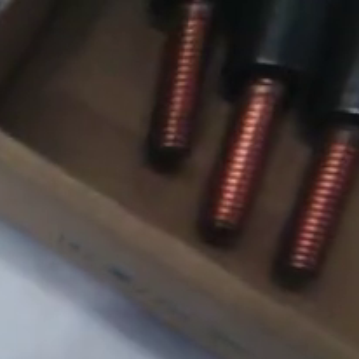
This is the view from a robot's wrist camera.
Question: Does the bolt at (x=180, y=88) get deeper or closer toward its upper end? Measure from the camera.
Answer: deeper

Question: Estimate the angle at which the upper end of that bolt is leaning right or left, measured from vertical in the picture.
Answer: right by 12°

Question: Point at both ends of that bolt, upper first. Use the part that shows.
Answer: (x=198, y=0) and (x=162, y=171)

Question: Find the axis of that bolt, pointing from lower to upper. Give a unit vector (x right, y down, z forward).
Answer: [0.16, -0.98, 0.15]

